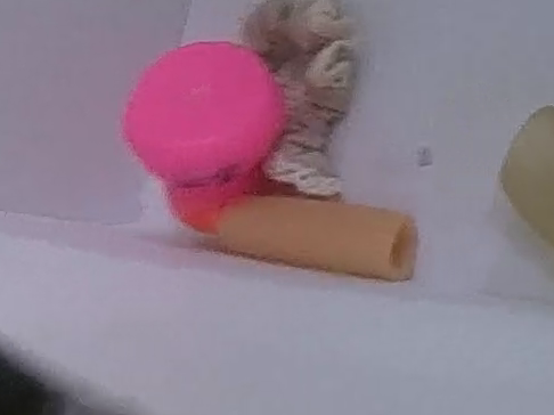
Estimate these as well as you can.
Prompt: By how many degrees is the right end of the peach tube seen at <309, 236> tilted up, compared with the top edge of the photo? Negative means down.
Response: -7

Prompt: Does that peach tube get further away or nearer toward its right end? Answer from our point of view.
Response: Nearer.

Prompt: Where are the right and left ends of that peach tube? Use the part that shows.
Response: <416, 247> and <204, 223>

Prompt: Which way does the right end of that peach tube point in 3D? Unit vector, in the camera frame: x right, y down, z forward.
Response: x=0.88, y=0.09, z=-0.47

